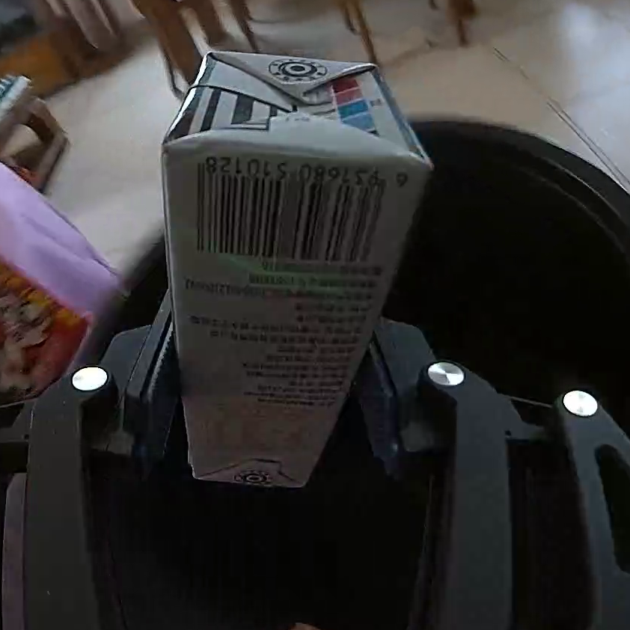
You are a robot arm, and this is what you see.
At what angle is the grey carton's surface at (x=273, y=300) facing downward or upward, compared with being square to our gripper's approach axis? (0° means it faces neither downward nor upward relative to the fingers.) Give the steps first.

Normal (right, down, forward): x=0.03, y=0.71, z=-0.71
Fingers: x=-0.10, y=-0.52, z=0.85
Result: down by 13 deg

